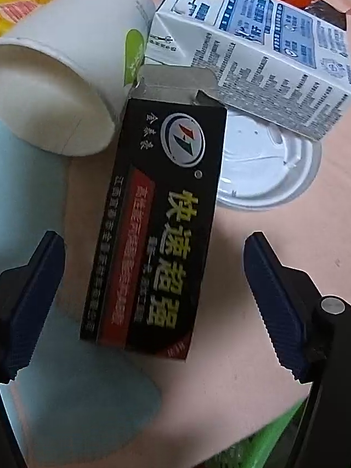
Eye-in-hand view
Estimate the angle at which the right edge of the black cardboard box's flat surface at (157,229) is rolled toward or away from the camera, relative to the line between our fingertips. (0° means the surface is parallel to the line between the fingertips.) 4° toward
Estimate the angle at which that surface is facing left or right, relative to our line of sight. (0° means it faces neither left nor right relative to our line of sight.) 3° left
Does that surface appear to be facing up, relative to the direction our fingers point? Yes
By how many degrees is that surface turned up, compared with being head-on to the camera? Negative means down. 6
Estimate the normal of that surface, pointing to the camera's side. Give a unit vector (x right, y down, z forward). x=0.01, y=-0.09, z=-1.00
